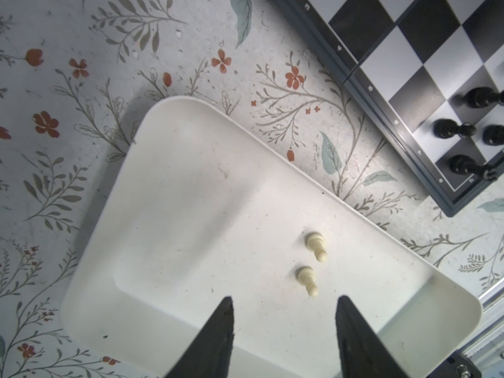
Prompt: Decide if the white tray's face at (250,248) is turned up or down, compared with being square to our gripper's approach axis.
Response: up

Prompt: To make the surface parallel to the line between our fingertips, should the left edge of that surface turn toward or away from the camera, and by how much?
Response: turn it away from the camera by 2°

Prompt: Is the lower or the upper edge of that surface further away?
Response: lower

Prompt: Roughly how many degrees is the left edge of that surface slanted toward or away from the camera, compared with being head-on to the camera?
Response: away by 6°

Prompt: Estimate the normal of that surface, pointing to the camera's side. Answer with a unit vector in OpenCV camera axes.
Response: (-0.09, 0.32, -0.94)

